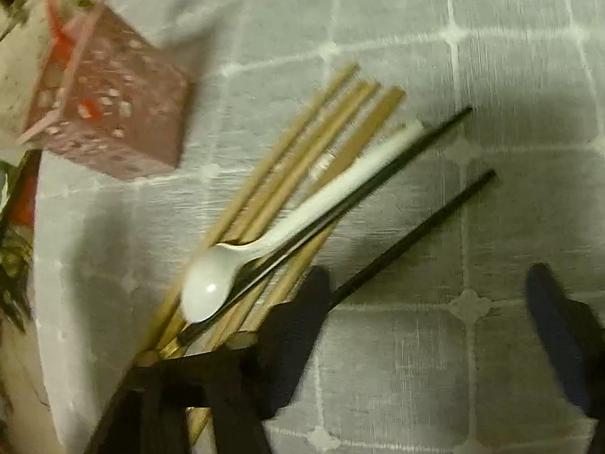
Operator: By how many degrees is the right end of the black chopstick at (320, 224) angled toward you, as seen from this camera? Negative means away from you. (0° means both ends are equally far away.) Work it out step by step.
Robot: Ends: right (470, 106); left (178, 345)
Axis, left to right (right, down, forward): [0.77, -0.62, -0.17]
Result: 10
